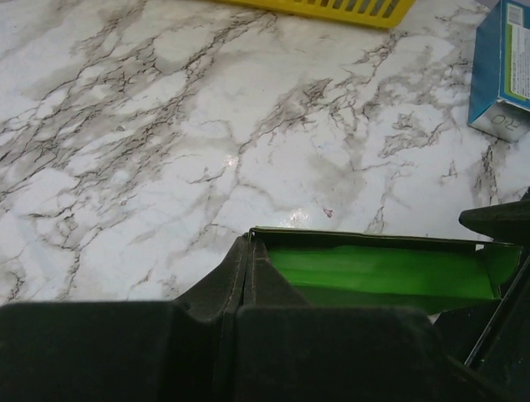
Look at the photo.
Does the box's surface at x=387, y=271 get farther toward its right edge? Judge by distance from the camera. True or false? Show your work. Normal (right, down, forward): x=0.13, y=-0.51, z=-0.85
Result: True.
